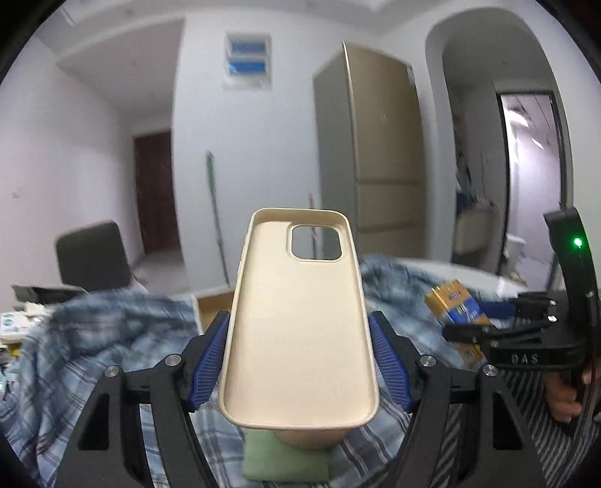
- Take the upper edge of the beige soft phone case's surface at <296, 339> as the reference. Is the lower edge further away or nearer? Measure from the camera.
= Nearer.
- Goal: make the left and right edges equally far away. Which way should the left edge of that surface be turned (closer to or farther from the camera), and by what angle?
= Turn it 1° farther from the camera.
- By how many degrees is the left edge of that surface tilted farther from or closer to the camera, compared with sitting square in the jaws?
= 1° closer.
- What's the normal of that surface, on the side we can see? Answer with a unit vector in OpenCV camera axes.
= (0.03, -0.72, -0.70)
